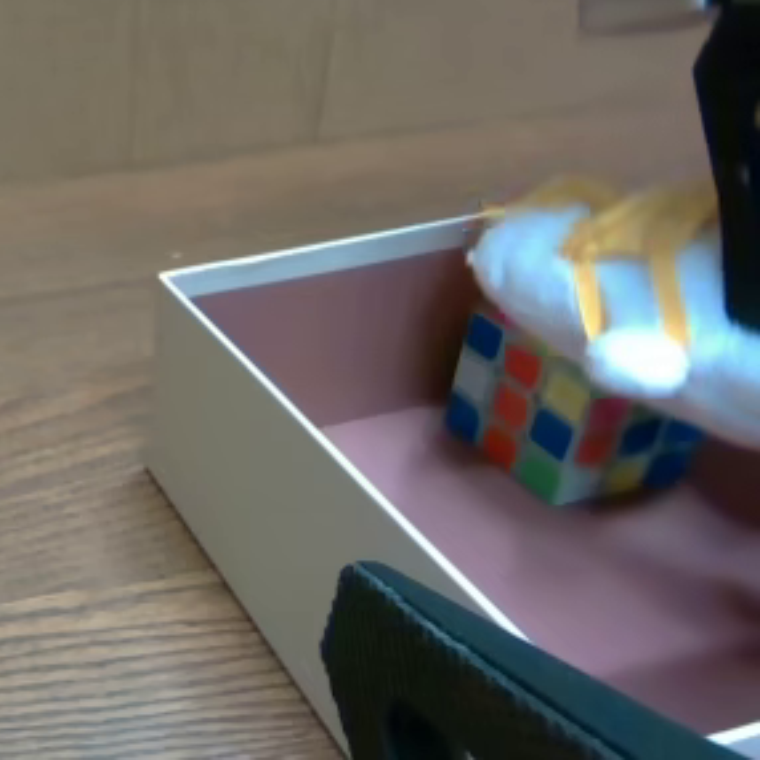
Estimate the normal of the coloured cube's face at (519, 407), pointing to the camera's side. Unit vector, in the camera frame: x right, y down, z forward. [-0.80, 0.22, -0.56]
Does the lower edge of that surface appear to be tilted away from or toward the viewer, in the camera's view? Away from the viewer.
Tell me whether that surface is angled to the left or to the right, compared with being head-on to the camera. To the left.
